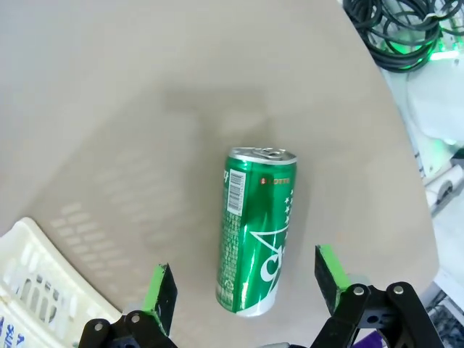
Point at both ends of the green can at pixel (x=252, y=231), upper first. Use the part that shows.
(x=260, y=147) and (x=242, y=315)
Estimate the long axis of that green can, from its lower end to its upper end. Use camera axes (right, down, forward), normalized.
x=0.07, y=-0.97, z=-0.24
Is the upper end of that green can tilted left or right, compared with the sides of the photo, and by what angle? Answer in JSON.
{"direction": "right", "degrees": 6}
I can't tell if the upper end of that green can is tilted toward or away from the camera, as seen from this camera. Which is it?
Toward
